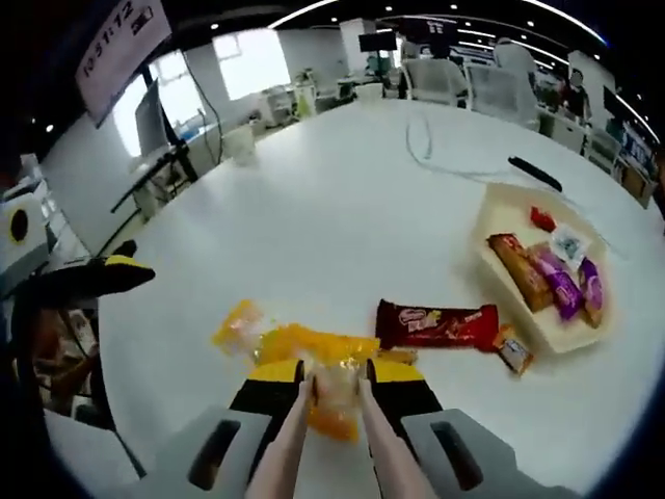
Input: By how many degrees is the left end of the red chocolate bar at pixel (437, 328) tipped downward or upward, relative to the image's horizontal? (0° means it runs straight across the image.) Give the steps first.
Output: Ends: left (376, 325); right (498, 328)
Result: 1° upward.
